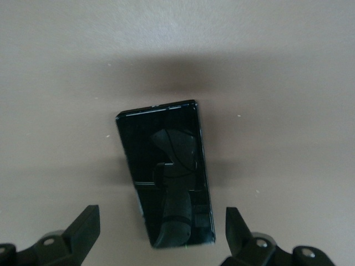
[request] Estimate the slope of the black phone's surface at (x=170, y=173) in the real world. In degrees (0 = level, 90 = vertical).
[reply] 1°
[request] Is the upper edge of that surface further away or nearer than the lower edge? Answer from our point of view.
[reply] nearer
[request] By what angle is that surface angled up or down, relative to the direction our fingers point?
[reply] 14° down
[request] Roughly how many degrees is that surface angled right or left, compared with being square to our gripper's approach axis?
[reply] 0°
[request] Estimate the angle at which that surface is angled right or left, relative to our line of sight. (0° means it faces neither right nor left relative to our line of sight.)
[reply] 2° left
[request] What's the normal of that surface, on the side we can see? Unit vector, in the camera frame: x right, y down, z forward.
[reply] (0.00, 0.34, -0.94)
